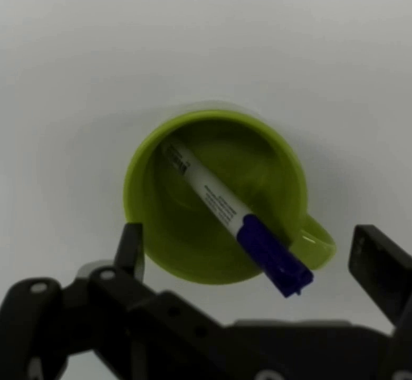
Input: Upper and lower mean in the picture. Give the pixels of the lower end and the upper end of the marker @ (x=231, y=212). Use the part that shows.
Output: (x=303, y=289) and (x=164, y=139)
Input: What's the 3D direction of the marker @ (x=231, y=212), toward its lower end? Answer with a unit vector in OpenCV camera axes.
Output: [0.51, 0.56, -0.65]
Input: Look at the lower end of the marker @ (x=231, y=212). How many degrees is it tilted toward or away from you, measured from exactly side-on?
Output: Toward by 39 degrees.
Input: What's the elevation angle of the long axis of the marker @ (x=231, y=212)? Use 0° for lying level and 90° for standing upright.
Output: 51 degrees.
